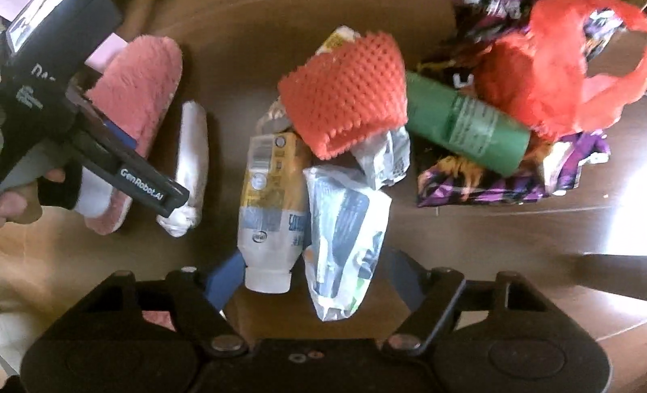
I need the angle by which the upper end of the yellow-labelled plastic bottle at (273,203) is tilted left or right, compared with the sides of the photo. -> right by 3 deg
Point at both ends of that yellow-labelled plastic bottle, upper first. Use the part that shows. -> (279,113) and (270,293)
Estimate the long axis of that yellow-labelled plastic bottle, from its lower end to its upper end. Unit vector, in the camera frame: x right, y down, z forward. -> (0.05, -1.00, 0.01)
